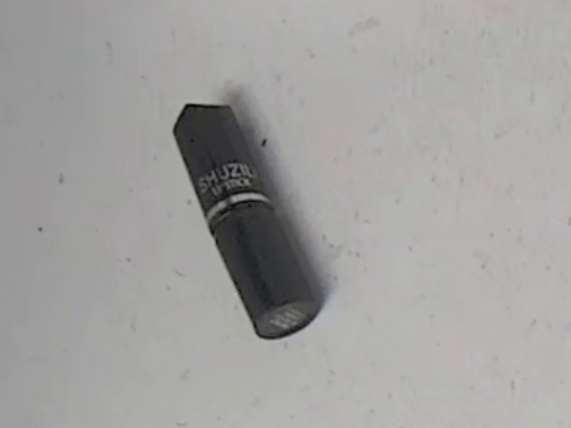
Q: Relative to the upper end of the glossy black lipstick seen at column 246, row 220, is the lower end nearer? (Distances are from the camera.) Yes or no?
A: yes
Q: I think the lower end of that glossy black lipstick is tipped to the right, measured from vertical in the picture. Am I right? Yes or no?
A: yes
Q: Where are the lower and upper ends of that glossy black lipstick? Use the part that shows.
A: column 295, row 332 and column 194, row 103
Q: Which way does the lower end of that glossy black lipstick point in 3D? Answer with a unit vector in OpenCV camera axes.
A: (0.37, 0.82, -0.43)
